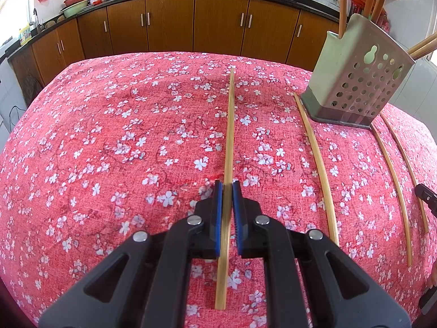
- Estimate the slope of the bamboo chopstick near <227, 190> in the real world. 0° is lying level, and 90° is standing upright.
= 0°
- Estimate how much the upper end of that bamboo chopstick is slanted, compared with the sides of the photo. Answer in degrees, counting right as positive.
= 3
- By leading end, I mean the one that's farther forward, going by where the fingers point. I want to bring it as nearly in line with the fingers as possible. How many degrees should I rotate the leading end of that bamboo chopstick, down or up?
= turn it down by 36°
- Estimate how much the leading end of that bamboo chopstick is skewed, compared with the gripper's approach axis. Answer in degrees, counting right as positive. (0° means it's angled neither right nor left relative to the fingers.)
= 4
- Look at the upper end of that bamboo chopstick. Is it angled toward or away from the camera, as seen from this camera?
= away
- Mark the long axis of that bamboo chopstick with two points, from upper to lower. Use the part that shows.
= <232, 67> and <220, 310>
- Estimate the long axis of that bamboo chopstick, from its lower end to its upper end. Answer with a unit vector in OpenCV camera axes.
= x=0.07, y=-0.85, z=0.53
